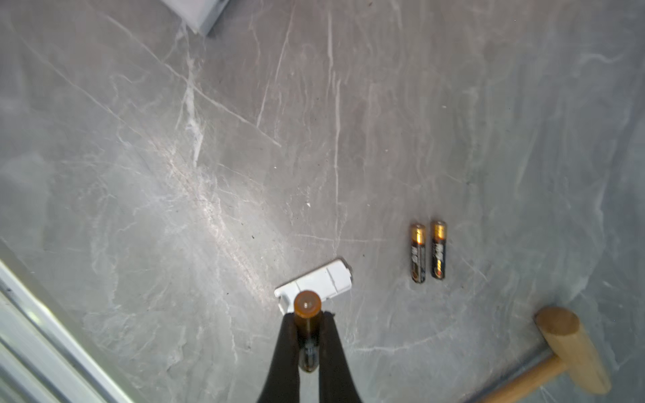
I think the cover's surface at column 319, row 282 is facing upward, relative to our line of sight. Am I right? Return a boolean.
false
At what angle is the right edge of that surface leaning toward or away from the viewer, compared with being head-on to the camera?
2° away from the viewer
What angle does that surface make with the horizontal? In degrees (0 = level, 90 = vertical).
3°
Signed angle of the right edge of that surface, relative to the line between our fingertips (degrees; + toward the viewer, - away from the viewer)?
0
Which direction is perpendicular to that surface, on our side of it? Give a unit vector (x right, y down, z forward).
(0.05, 0.18, -0.98)
